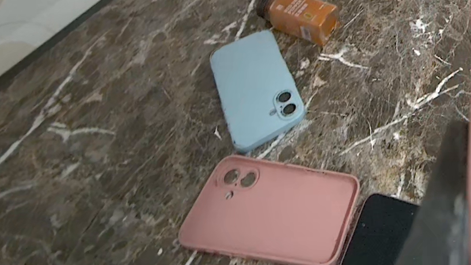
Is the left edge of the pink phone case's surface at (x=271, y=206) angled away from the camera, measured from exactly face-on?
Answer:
Yes
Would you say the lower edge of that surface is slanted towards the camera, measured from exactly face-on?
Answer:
Yes
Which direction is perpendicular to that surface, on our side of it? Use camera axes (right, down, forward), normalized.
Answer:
x=-0.27, y=-0.51, z=-0.82
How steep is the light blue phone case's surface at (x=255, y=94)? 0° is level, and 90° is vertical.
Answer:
0°
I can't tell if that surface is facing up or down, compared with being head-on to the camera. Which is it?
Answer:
Up
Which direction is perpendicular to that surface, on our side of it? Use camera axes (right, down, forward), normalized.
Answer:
x=-0.28, y=-0.52, z=-0.81
